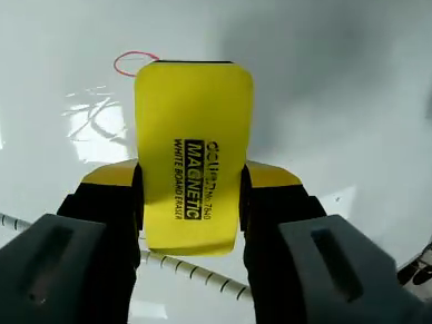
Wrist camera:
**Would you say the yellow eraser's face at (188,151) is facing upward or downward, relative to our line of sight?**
Downward.

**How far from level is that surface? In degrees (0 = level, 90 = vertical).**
4 degrees.

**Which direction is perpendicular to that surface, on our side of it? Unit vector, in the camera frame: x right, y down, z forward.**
(0.10, 0.34, -0.94)

